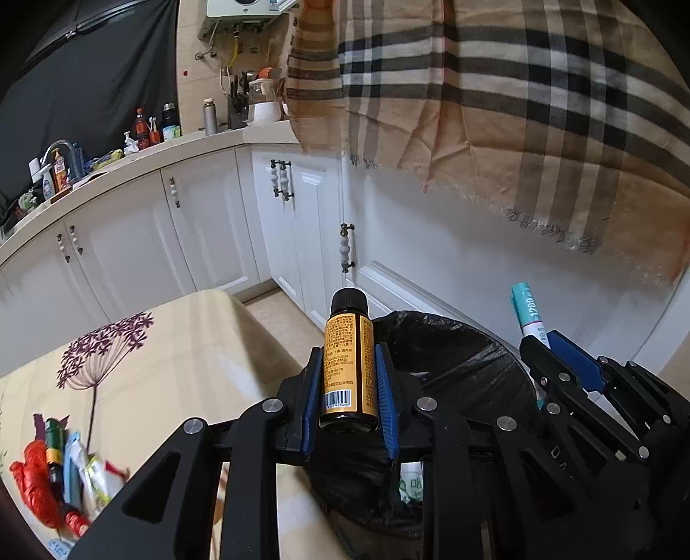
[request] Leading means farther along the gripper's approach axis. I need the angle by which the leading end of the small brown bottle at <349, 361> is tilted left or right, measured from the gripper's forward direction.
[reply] 1 degree right
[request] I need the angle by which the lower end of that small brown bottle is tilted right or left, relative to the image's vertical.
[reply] 0 degrees
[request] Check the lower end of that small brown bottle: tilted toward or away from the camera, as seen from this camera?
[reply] Toward
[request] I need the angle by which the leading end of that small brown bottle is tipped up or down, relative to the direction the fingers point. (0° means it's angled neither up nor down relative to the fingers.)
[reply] 31 degrees up
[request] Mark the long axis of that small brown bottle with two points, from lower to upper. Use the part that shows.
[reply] <348, 433> and <349, 287>
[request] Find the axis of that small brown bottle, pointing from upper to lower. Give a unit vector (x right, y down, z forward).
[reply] (-0.02, 0.70, -0.72)
